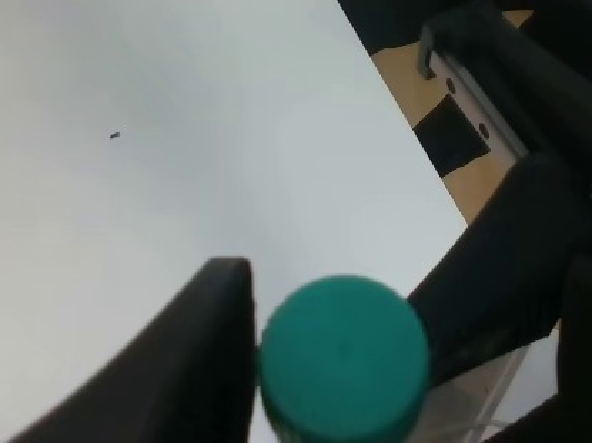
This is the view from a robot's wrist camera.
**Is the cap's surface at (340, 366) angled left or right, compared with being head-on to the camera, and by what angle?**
0°

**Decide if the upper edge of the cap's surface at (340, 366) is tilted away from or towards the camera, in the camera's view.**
away

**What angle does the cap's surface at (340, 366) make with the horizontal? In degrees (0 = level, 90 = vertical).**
50°

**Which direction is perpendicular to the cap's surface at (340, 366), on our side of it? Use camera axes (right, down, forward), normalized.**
x=-0.05, y=-0.49, z=-0.87

